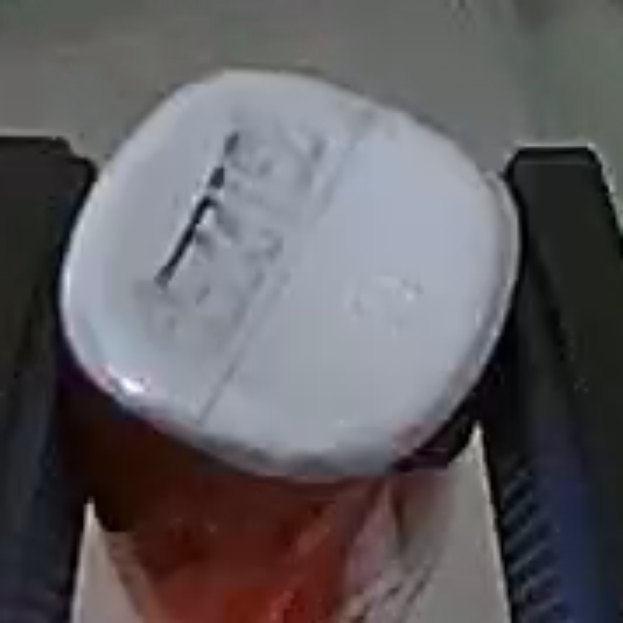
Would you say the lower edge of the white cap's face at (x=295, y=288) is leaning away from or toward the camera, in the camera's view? Toward
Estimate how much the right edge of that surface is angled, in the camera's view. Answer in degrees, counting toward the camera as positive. -4
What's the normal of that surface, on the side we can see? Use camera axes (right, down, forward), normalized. x=0.07, y=-0.39, z=-0.92
